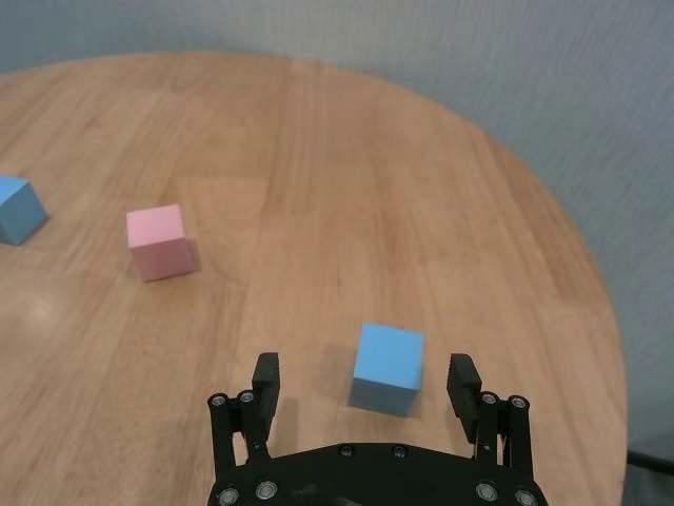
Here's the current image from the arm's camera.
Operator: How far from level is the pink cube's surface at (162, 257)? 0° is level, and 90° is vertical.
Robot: 90 degrees
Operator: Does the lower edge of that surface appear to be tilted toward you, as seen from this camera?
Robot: no
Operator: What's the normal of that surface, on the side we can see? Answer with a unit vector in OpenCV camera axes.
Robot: (0.38, 0.68, -0.62)
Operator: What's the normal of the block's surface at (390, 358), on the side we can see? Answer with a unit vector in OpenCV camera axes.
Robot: (0.06, -0.68, -0.73)
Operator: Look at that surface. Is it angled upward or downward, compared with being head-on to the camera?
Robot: upward
